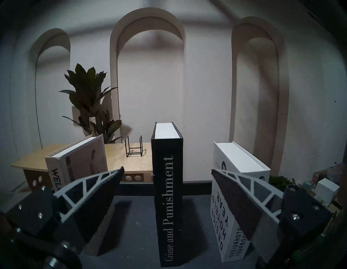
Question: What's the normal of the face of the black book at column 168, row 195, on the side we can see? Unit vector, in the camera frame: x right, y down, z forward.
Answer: x=0.11, y=0.22, z=-0.97

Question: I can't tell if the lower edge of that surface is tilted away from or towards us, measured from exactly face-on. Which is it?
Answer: away

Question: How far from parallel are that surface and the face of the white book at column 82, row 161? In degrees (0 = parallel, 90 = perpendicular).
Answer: 88 degrees

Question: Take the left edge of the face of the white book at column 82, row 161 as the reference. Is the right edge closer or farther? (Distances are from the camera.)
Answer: farther

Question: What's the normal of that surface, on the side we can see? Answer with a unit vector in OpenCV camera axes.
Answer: x=1.00, y=-0.01, z=0.08

